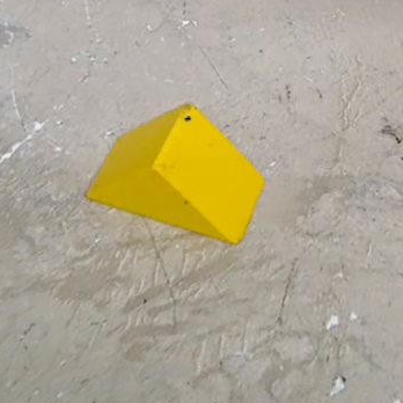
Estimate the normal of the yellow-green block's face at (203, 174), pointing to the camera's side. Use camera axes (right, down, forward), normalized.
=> x=0.62, y=-0.19, z=-0.76
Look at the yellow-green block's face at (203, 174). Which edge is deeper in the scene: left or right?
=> right
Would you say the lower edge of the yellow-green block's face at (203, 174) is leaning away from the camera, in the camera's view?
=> nope
